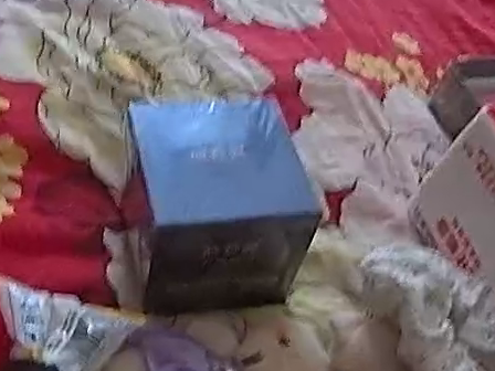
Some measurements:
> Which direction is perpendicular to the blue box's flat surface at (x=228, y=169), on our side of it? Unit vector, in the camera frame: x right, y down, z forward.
(0.20, -0.64, -0.74)
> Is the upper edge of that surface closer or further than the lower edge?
Further
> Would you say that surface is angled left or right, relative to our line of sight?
Right
